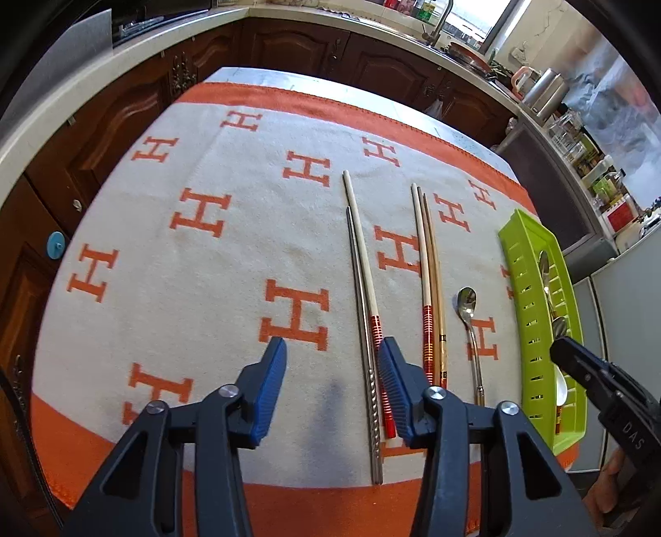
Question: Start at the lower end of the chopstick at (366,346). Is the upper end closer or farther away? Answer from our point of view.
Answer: farther away

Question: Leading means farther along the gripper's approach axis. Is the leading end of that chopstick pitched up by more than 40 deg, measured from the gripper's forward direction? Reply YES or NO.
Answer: YES

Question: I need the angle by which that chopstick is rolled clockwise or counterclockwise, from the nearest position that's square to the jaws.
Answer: counterclockwise by 5 deg

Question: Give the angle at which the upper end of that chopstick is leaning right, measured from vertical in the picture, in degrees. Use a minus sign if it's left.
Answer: -6

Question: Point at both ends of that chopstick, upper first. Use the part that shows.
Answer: (347,206) and (378,484)

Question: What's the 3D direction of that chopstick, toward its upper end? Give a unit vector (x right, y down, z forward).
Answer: [-0.08, -0.89, 0.46]

